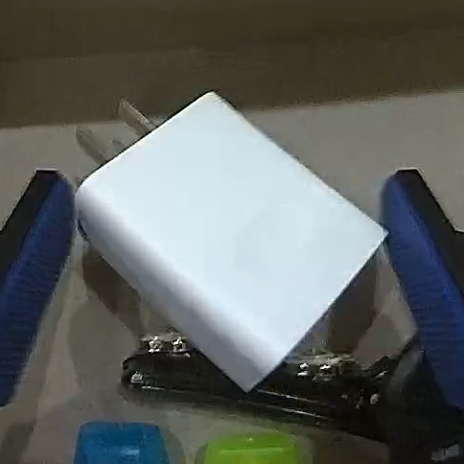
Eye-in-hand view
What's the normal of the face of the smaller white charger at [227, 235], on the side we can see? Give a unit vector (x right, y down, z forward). [0.19, -0.39, -0.90]
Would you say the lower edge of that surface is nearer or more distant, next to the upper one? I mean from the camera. Nearer.
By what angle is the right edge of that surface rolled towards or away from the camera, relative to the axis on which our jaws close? 9° away from the camera.
